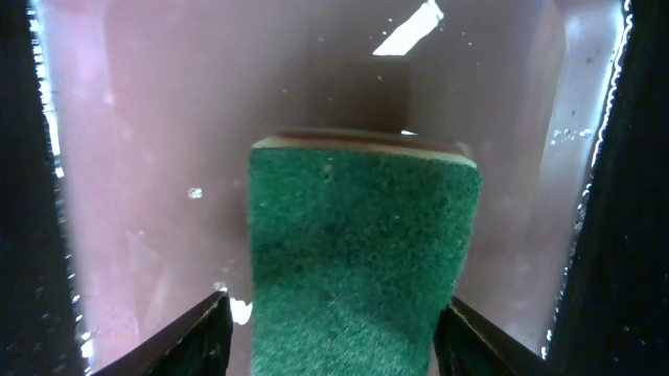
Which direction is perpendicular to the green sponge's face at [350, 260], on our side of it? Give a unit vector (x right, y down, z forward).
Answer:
[-0.04, 0.27, -0.96]
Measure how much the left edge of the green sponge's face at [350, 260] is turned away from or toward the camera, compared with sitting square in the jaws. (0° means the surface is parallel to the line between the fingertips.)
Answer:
2° away
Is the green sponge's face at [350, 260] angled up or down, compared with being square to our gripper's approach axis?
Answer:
up
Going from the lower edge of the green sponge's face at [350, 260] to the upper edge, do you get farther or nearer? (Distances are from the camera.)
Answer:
nearer
